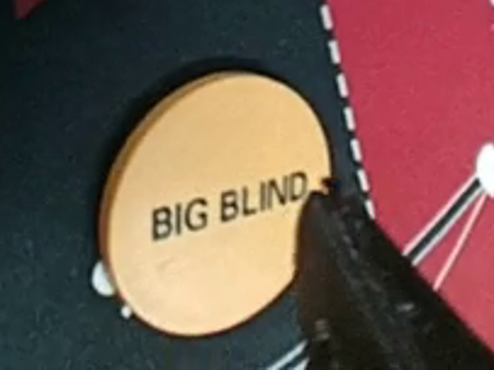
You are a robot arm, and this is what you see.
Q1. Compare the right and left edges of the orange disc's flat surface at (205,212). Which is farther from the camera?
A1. The right edge

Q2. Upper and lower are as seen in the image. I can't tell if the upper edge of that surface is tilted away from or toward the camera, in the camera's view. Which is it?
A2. Toward the camera

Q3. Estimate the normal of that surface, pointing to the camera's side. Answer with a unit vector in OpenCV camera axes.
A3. [0.62, 0.32, -0.71]

